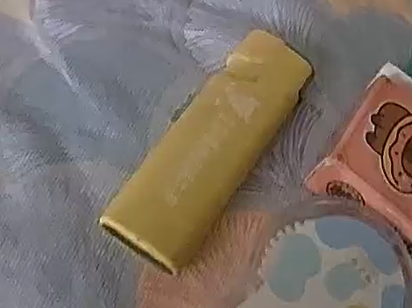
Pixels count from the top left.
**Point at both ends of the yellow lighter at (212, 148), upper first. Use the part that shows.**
(289, 46) and (136, 251)

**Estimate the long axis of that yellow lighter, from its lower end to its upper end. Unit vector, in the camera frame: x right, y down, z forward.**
(0.52, -0.71, 0.48)

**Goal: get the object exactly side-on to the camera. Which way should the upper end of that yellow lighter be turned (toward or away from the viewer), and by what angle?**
turn it toward the viewer by 31 degrees

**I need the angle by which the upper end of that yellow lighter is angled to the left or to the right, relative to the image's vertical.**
right by 37 degrees

